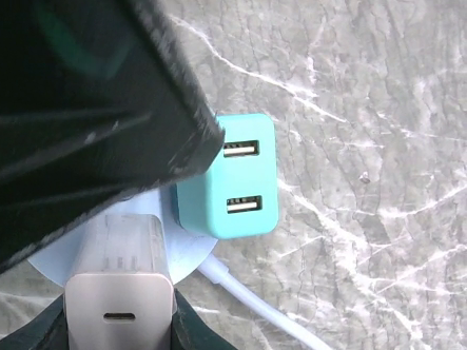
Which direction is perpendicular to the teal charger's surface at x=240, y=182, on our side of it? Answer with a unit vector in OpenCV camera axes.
(0.38, 0.03, -0.93)
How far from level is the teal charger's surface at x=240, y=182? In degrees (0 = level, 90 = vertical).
3 degrees
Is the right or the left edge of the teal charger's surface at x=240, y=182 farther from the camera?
The right edge
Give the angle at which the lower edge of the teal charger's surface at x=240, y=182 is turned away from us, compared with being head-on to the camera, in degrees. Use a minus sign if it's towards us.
3
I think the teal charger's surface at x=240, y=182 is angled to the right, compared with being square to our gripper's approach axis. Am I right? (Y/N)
Y
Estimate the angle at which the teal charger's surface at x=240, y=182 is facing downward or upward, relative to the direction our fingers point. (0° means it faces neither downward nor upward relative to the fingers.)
39 degrees upward
